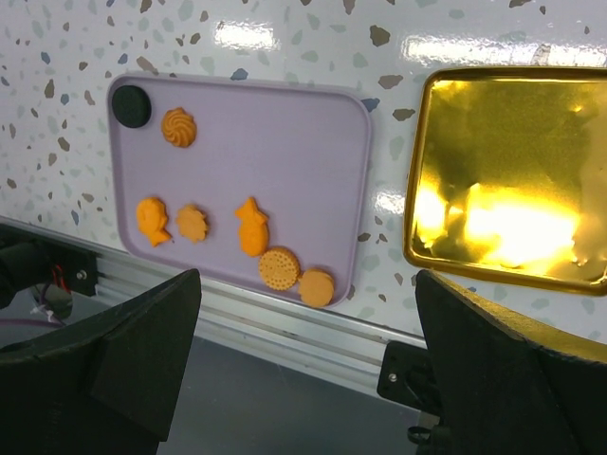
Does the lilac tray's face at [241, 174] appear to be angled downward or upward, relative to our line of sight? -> down
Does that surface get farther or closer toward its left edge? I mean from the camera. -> farther
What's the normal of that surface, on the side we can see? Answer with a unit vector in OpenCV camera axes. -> [-0.36, 0.27, -0.89]
